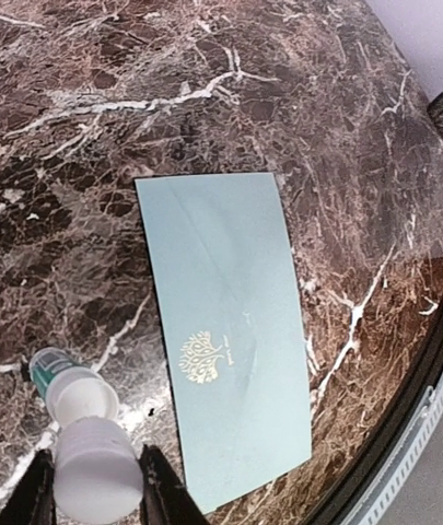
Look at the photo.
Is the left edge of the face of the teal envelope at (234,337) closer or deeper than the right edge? Closer.
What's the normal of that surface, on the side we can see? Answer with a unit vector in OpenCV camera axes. [0.57, -0.10, -0.82]
